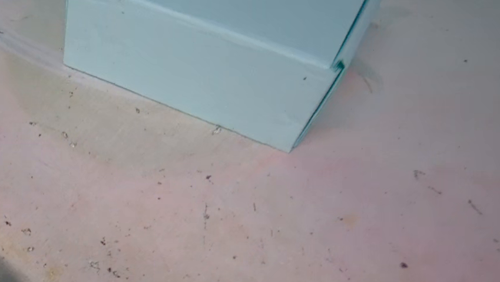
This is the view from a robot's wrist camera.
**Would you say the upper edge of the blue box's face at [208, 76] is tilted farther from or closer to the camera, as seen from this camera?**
Closer to the camera.

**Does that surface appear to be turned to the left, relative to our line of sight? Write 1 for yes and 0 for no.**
1

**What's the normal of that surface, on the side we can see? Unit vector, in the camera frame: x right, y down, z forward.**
x=-0.24, y=0.46, z=-0.86

